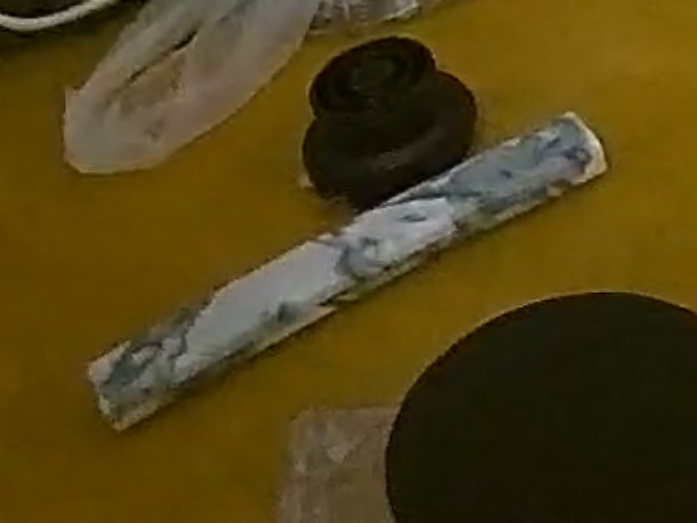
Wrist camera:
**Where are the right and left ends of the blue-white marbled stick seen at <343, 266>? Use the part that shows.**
<598, 131> and <96, 409>

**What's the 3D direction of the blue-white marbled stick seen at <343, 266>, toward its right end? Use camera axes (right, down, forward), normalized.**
x=0.88, y=-0.46, z=0.07

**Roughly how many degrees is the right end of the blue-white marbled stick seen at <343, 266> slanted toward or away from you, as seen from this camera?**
away by 4 degrees

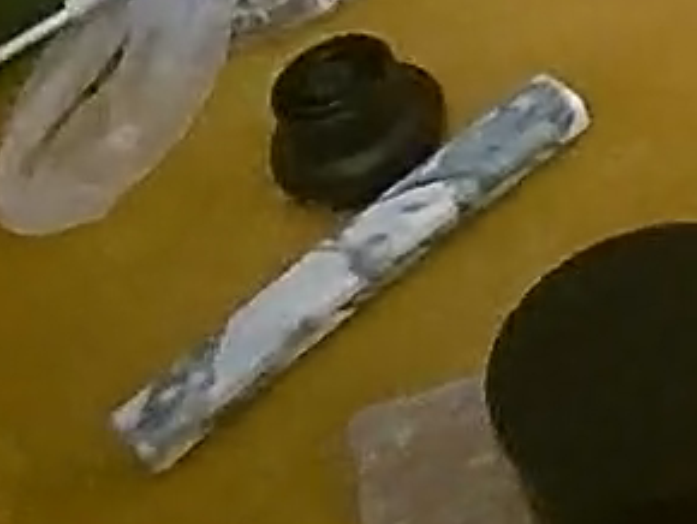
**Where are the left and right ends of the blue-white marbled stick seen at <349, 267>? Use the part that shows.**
<131, 451> and <571, 87>

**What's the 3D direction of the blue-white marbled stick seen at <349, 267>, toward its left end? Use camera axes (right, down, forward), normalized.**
x=-0.76, y=0.62, z=-0.18

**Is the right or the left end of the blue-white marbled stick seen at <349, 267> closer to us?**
left

